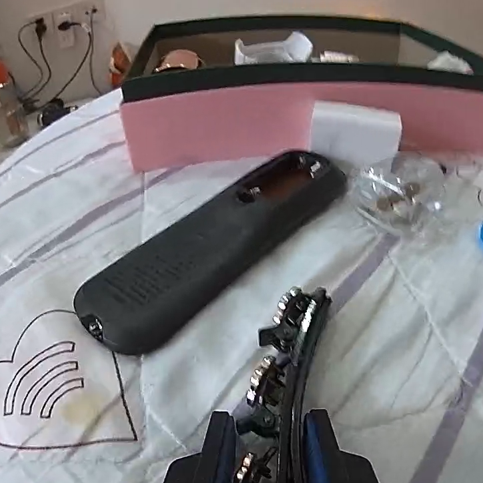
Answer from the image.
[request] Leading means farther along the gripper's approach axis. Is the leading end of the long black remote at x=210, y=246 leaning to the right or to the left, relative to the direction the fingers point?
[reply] right
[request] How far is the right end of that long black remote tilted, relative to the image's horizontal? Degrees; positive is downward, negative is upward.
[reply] -38
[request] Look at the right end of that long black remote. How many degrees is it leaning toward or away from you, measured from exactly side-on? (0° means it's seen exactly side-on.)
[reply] away by 37°
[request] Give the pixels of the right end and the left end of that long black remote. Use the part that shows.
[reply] x=330, y=156 and x=96, y=342
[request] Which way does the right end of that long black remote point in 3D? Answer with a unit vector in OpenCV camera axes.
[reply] x=0.63, y=-0.52, z=0.58
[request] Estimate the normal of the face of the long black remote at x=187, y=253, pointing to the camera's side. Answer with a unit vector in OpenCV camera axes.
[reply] x=-0.03, y=-0.75, z=-0.66
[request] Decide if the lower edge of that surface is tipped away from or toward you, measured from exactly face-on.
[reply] toward
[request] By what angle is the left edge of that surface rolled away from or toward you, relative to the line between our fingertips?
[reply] 0°
